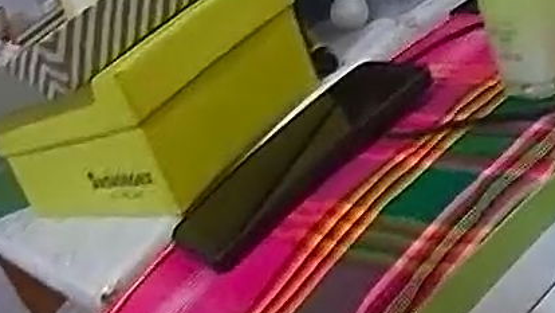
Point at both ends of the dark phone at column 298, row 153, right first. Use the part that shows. column 419, row 57 and column 186, row 258
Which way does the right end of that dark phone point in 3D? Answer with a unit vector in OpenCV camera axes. [0.77, -0.59, 0.24]
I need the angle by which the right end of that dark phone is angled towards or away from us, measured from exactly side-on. away by 16°
